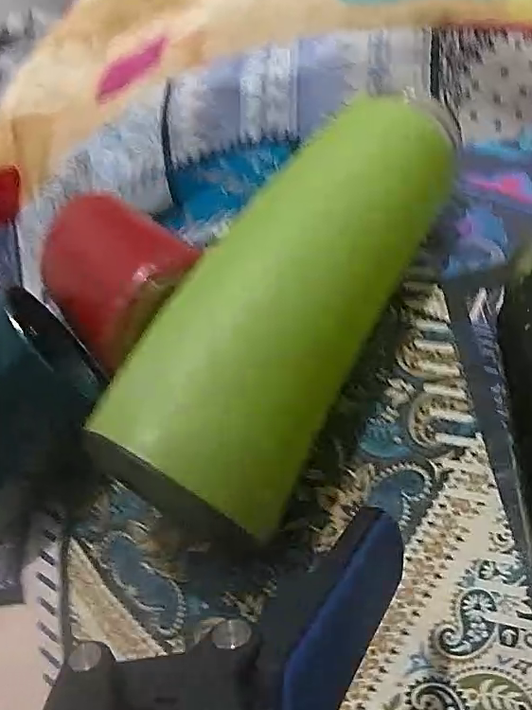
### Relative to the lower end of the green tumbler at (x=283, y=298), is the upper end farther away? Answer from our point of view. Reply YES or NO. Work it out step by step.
Ends: upper (x=436, y=101); lower (x=161, y=515)
Axis, lower to upper (right, down, forward): x=0.50, y=-0.77, z=0.39
Result: YES

